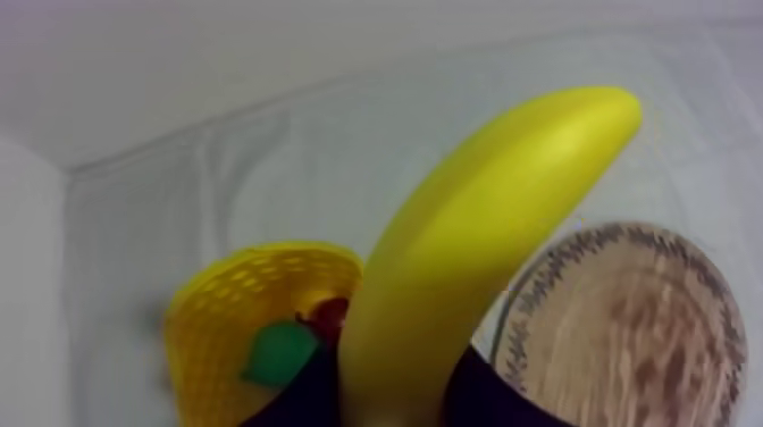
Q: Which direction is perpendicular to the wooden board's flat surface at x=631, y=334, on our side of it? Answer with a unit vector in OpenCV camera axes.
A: x=-0.08, y=-0.30, z=-0.95
